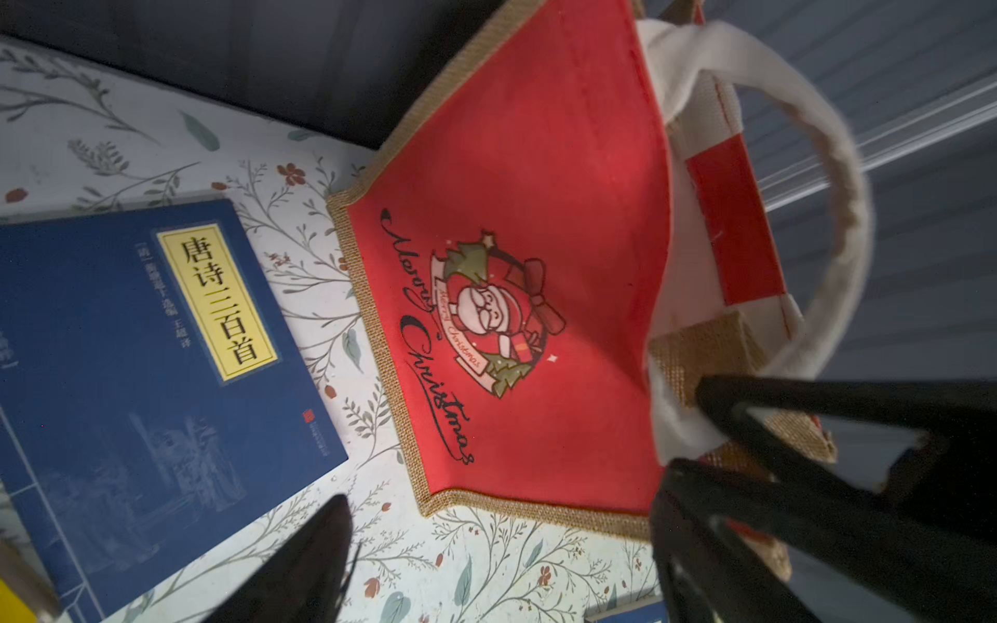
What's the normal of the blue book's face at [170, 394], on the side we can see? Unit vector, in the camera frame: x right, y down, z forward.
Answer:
x=0.60, y=-0.24, z=-0.76
